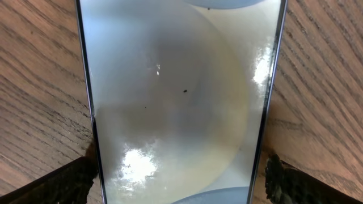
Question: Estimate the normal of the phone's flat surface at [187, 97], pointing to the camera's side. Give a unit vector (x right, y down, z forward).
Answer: [0.01, 0.29, -0.96]

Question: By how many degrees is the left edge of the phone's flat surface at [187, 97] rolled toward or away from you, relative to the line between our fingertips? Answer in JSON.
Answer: {"direction": "toward", "degrees": 1}

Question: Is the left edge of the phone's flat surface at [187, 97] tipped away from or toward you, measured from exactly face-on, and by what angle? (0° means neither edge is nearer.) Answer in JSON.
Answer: {"direction": "toward", "degrees": 2}

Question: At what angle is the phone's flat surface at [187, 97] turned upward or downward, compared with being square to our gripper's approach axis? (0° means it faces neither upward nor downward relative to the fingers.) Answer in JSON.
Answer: {"direction": "up", "degrees": 9}

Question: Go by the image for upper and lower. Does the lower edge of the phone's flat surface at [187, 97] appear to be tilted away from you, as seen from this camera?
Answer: Yes.

